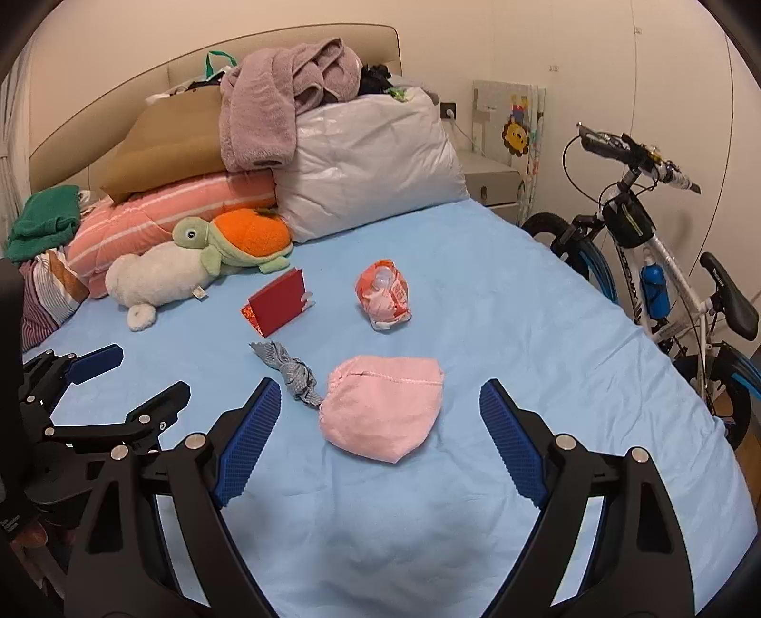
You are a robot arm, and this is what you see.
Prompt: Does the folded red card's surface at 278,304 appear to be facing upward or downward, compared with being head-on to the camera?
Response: down

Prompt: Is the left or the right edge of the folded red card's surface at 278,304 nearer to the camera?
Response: left

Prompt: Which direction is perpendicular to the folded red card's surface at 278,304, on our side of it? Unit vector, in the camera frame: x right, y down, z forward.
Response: (0.74, 0.51, -0.44)

